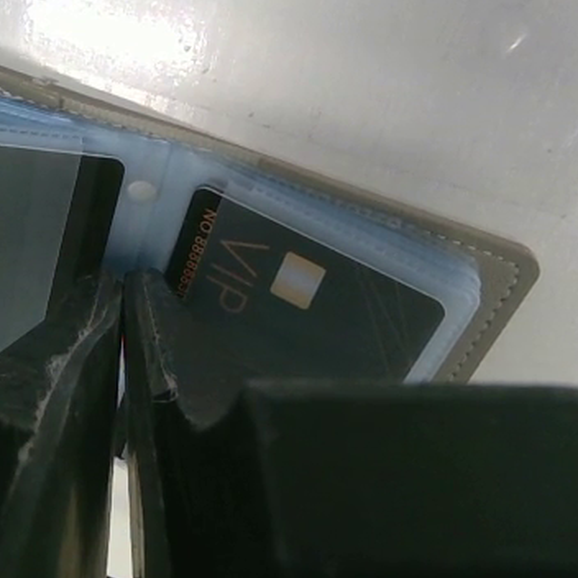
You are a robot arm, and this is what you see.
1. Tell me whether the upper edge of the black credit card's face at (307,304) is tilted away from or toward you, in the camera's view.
Toward me
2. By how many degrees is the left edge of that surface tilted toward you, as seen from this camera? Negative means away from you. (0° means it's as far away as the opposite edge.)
-3
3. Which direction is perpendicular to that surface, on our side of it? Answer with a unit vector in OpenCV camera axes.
(-0.06, 0.47, -0.88)
